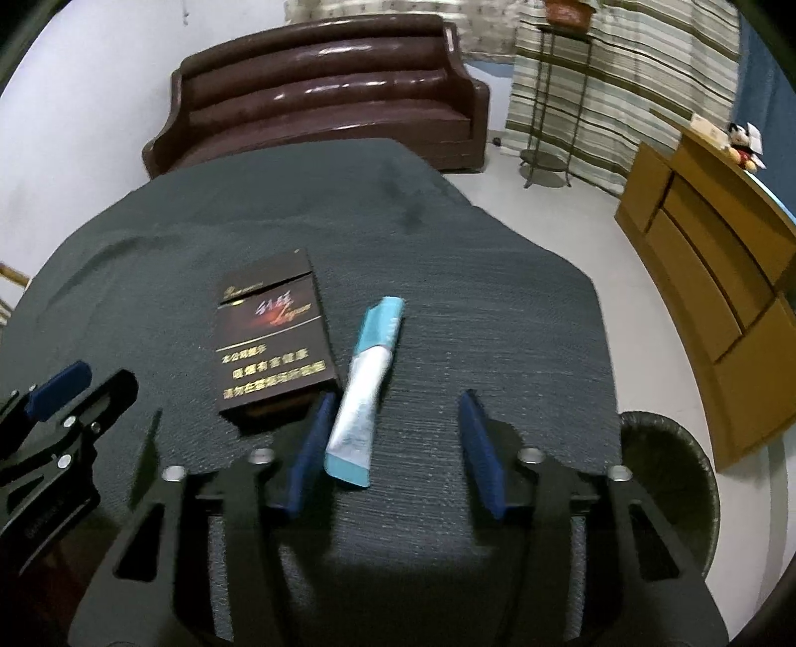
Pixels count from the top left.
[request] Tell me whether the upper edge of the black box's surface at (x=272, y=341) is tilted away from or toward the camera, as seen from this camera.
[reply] away
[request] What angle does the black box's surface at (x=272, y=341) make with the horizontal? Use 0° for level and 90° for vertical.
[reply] 3°
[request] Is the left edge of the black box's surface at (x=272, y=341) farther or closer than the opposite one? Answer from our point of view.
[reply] farther
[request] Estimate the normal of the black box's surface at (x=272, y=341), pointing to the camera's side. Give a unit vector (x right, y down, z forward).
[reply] [-0.08, -0.64, -0.76]
